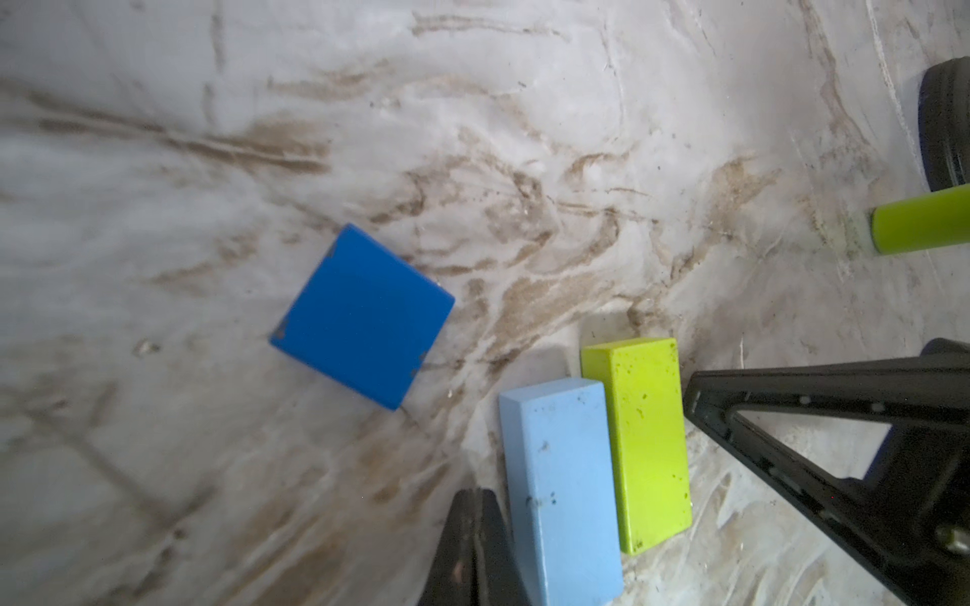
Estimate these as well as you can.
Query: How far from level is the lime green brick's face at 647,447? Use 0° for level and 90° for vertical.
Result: 1 degree
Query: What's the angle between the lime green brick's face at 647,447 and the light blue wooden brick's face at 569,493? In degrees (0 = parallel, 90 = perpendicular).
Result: 1 degree
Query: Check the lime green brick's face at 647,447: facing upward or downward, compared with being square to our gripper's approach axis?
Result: Upward
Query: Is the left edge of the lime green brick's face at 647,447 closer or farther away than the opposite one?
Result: Closer
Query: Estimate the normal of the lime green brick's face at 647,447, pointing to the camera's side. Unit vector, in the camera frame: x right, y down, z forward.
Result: x=0.39, y=-0.07, z=-0.92
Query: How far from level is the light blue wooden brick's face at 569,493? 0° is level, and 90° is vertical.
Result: 1 degree
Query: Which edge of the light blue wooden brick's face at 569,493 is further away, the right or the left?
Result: The right edge
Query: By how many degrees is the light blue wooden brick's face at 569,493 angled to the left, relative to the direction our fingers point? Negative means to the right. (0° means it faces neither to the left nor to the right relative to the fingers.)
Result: -25
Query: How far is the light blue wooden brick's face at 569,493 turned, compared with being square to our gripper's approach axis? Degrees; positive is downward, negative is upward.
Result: -28
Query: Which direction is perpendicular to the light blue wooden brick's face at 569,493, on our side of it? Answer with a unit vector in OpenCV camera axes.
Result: x=0.41, y=-0.06, z=-0.91
